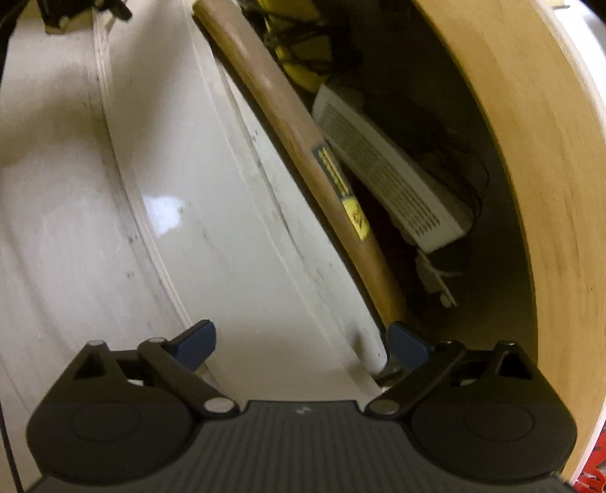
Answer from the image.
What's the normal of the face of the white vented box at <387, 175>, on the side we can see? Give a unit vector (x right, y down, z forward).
[-0.68, 0.34, -0.65]
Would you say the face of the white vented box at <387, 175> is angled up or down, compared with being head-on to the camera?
down
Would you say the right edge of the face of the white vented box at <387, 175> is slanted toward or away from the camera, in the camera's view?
toward the camera
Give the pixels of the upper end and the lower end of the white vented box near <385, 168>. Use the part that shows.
<310, 99> and <452, 246>
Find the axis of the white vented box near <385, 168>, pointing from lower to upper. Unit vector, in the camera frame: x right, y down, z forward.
[-0.61, -0.76, 0.22]
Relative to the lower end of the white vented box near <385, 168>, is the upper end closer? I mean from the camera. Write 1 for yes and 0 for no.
0
